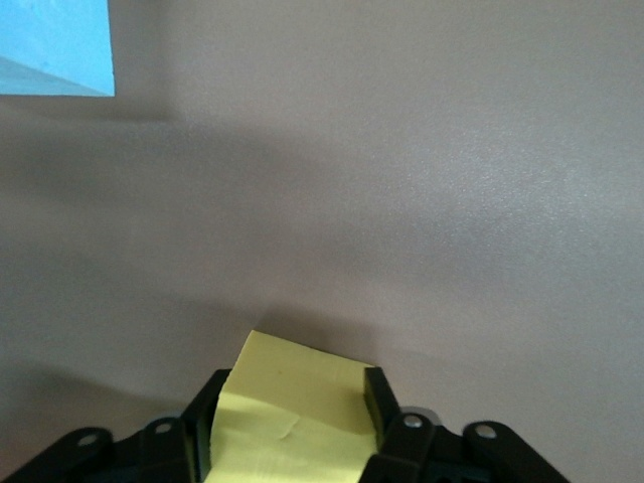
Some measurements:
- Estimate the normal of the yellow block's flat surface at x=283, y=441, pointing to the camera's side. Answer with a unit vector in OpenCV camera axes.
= x=0.01, y=-0.04, z=-1.00
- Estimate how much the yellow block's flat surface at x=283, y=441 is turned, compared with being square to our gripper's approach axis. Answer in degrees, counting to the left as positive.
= 0
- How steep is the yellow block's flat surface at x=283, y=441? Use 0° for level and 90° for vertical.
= 13°
